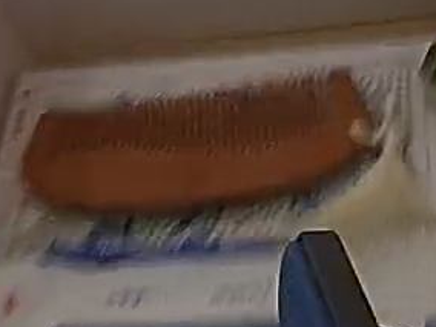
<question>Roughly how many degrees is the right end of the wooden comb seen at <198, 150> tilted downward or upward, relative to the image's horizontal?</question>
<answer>Upward by 8 degrees.</answer>
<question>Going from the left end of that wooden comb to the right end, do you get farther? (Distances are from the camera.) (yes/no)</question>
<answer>No.</answer>
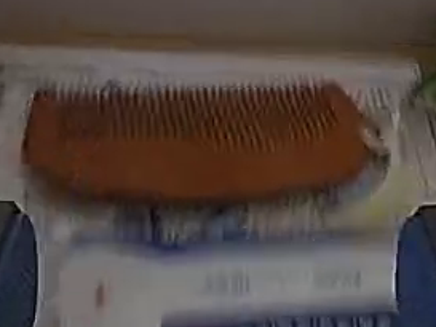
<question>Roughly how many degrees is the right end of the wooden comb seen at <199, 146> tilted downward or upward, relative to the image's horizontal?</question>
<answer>Upward by 2 degrees.</answer>
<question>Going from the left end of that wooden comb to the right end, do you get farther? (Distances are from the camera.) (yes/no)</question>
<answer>Yes.</answer>
